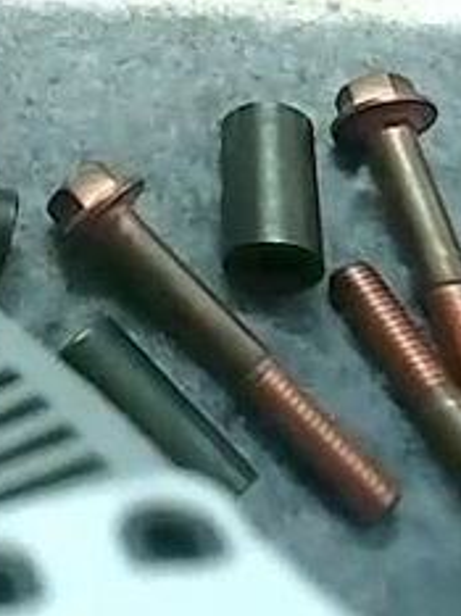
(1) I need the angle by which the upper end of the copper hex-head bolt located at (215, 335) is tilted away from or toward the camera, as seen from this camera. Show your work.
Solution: Ends: upper (64, 181); lower (388, 512)
Axis, lower to upper (right, down, forward): (-0.69, -0.72, 0.04)
Result: 2 degrees away
